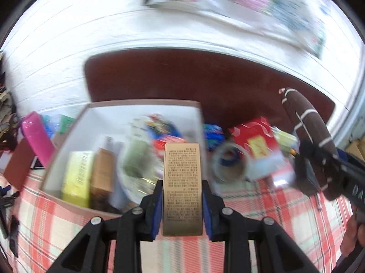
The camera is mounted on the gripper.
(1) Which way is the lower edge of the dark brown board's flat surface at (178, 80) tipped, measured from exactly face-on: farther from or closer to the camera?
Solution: farther
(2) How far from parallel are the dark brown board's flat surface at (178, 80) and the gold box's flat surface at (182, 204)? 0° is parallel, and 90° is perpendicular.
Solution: 66°
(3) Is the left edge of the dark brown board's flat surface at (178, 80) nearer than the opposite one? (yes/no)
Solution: yes
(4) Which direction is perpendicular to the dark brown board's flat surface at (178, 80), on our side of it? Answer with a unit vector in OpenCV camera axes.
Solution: x=0.18, y=0.64, z=-0.75
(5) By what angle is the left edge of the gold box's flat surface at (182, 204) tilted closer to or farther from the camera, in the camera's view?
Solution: farther by 1°
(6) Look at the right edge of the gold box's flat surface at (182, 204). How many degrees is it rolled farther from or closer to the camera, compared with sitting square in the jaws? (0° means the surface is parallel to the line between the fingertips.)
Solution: closer by 1°
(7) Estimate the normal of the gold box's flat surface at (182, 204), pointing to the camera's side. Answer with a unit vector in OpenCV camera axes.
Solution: x=-0.01, y=-0.43, z=-0.90
